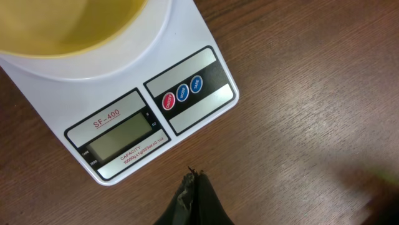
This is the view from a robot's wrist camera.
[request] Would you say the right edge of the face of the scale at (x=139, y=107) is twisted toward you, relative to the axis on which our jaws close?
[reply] No
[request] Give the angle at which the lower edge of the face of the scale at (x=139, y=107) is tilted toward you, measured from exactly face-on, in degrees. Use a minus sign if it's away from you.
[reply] -9
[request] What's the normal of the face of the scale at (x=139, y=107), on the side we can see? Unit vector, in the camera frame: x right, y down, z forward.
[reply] x=0.27, y=0.17, z=-0.95
